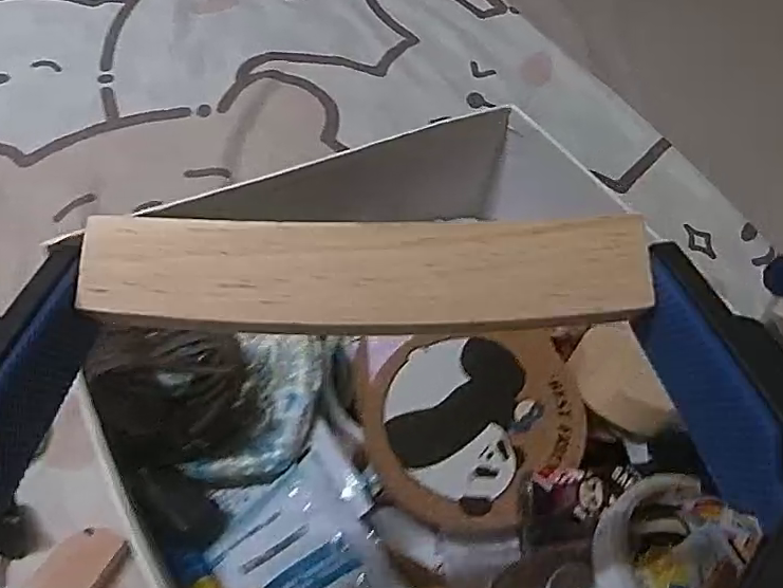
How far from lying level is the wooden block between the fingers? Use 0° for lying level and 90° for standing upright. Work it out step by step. Ends: right (650, 260); left (77, 271)
Axis, left to right (right, down, forward): [1.00, -0.03, 0.01]
Up: [0.15, -0.54, -0.83]
Result: 9°
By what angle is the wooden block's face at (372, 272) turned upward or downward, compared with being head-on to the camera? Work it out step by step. Normal (right, down, forward): [0.01, -0.24, -0.97]
Result: upward by 16°
